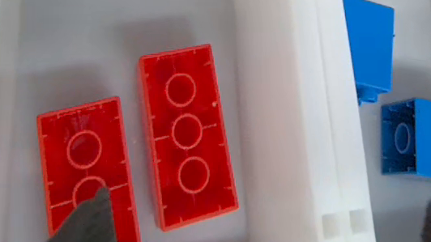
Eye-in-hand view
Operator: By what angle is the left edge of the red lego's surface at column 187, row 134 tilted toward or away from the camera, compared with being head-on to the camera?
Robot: 8° toward
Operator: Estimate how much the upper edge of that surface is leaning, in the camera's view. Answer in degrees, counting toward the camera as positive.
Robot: -2
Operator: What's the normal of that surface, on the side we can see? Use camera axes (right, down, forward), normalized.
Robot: [0.18, -0.05, -0.98]
